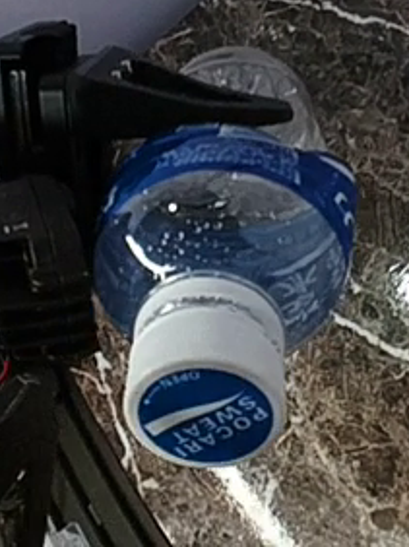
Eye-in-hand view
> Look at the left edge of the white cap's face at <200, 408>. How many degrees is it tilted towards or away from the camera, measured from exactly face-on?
2 deg away
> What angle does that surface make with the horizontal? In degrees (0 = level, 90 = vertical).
59 deg
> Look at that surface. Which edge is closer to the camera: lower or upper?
upper
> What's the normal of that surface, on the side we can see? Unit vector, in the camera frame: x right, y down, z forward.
x=-0.02, y=0.50, z=-0.87
